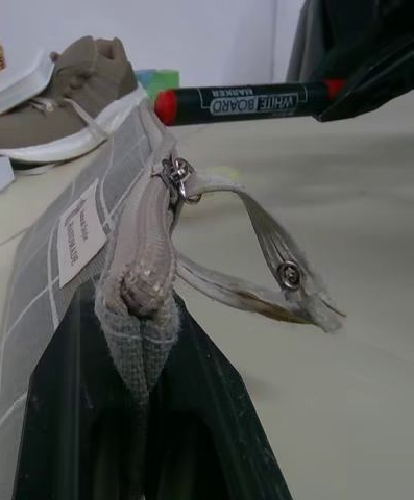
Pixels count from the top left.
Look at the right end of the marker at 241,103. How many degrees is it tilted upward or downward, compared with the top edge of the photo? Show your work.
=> Ends: right 341,98; left 154,108
Result: 3 deg up.
